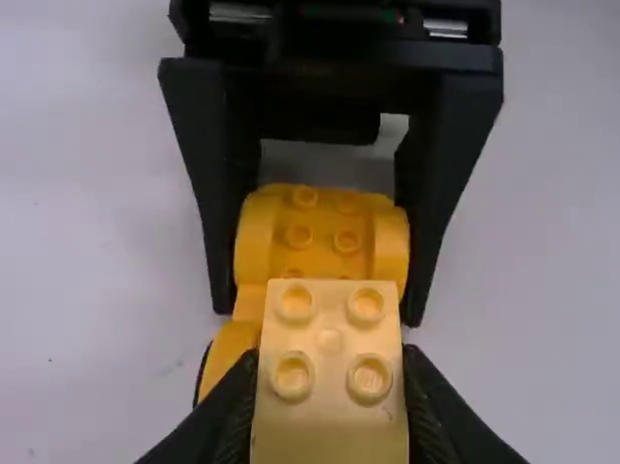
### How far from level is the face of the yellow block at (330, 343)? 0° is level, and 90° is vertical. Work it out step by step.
Normal (right, down, forward): x=-0.05, y=-0.50, z=-0.86
Up: x=0.06, y=-0.51, z=-0.86
Result: 6°

